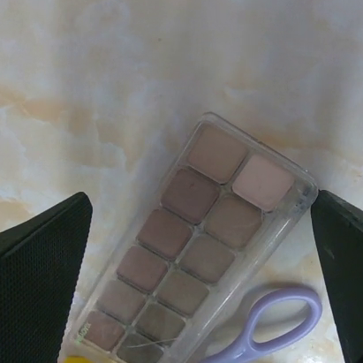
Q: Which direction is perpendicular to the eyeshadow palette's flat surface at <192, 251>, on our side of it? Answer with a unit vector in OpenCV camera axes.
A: x=-0.18, y=0.37, z=-0.91
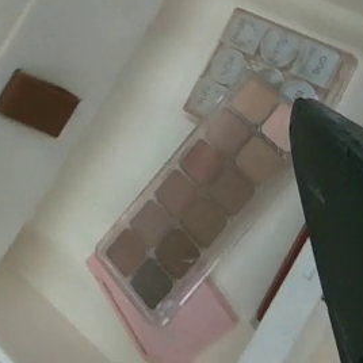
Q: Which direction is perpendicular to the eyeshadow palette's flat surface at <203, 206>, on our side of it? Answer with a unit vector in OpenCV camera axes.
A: x=-0.39, y=-0.08, z=-0.92
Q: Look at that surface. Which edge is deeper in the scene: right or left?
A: the left edge
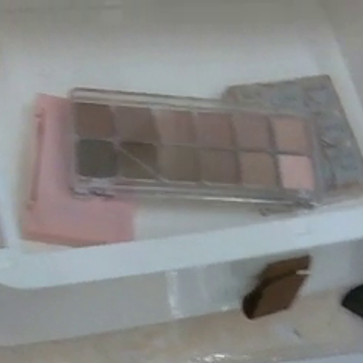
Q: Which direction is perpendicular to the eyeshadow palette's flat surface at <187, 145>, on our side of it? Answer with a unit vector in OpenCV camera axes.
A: x=0.33, y=-0.49, z=-0.81
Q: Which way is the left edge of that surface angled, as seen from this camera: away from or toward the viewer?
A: toward the viewer
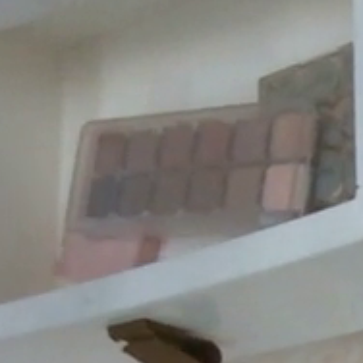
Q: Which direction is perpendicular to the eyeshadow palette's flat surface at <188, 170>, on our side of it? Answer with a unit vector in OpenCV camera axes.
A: x=-0.72, y=-0.32, z=-0.61
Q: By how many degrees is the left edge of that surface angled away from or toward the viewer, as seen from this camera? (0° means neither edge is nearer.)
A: away from the viewer by 49°
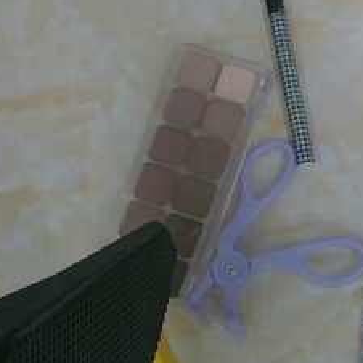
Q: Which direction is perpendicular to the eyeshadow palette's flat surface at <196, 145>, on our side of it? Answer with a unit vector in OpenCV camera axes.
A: x=-0.29, y=-0.18, z=-0.94
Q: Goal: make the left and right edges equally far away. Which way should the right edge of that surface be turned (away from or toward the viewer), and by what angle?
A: turn it away from the viewer by 16°
